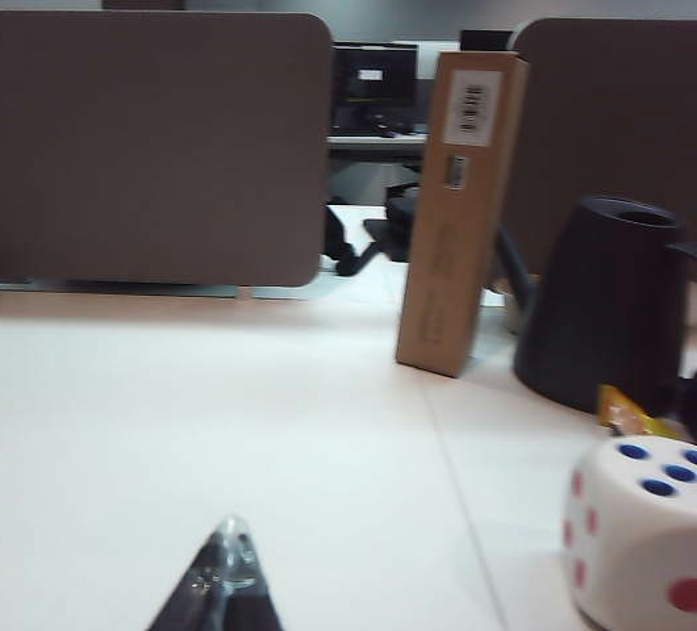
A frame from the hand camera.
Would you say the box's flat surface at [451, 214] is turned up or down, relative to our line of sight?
Down.
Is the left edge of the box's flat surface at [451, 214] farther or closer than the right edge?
Farther.
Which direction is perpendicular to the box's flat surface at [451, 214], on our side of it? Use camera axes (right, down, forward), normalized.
x=-0.41, y=0.29, z=-0.86
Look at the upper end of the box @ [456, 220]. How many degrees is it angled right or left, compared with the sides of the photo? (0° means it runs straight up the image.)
Right by 9°.
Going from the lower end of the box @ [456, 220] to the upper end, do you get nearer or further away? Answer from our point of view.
Nearer.
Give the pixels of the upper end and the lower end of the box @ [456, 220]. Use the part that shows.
[483, 51] and [432, 372]
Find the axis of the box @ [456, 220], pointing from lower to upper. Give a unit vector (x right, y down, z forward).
x=0.09, y=-0.93, z=-0.36
